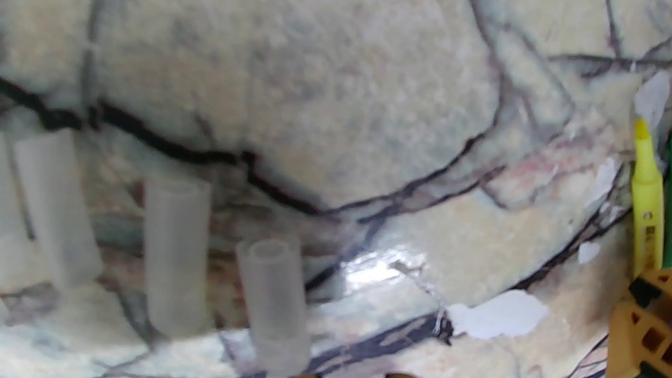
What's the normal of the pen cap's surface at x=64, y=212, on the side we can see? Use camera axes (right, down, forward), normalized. x=0.37, y=0.34, z=-0.87
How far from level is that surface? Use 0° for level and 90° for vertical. 7°.
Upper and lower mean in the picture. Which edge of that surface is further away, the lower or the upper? Lower.
